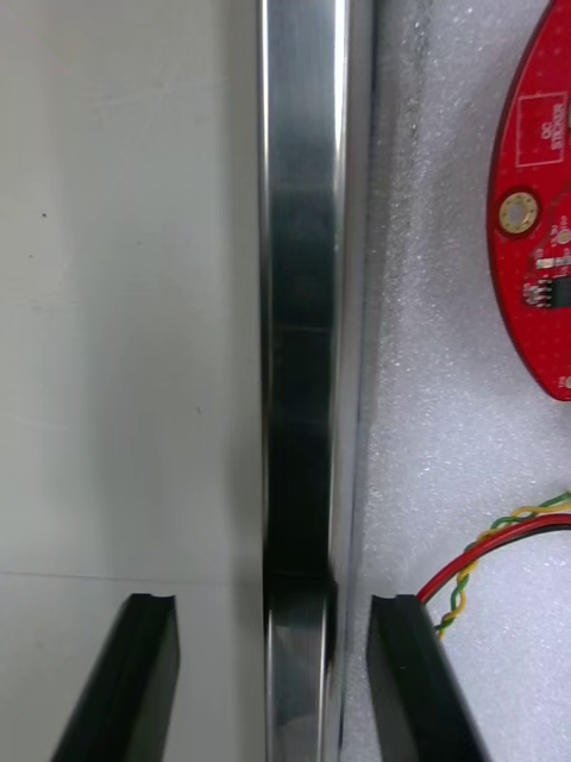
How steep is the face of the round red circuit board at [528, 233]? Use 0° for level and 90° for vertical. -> 2 deg
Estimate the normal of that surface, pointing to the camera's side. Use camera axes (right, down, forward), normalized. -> x=-0.04, y=0.32, z=-0.95
